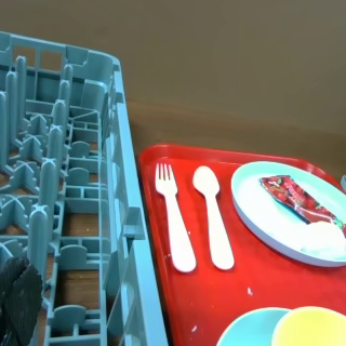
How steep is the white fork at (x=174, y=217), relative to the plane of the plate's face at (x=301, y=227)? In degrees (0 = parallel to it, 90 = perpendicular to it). 3 deg
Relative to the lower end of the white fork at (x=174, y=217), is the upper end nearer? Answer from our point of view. no
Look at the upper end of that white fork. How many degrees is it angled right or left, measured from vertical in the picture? left by 13 deg
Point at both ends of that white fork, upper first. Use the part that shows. (x=161, y=164) and (x=186, y=272)
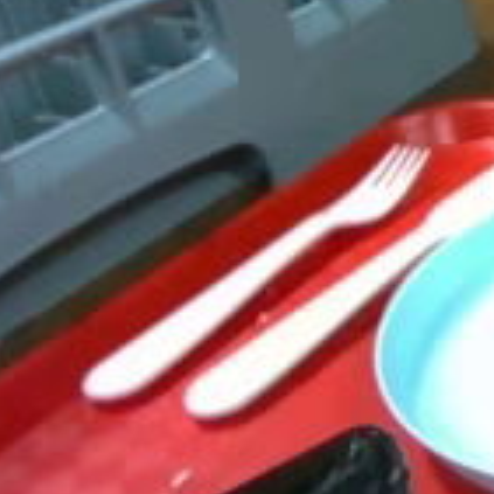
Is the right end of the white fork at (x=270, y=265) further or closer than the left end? further
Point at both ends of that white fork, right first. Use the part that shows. (x=426, y=153) and (x=88, y=396)
